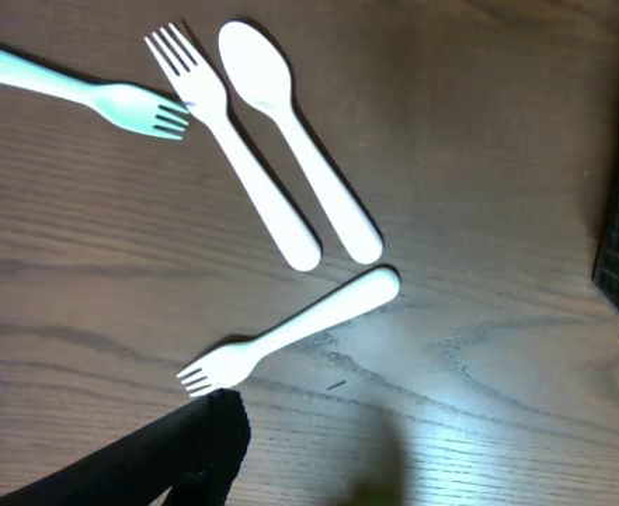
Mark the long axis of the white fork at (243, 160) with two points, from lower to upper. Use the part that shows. (311, 268) and (160, 27)
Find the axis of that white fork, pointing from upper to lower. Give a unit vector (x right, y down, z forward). x=0.52, y=0.86, z=0.01
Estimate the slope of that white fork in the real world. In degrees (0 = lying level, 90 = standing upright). 1°.
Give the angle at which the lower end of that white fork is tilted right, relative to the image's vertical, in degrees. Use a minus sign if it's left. 32
